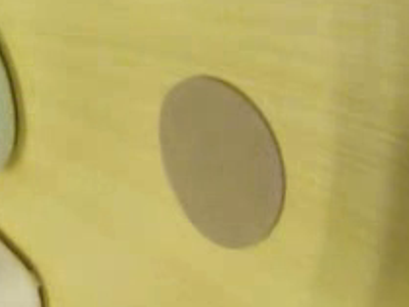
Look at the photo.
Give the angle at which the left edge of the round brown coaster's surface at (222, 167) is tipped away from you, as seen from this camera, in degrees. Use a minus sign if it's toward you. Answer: 51
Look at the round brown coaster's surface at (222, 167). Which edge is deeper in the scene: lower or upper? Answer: lower
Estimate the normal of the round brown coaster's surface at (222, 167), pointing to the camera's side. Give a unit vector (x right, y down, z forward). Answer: [-0.76, 0.28, -0.59]
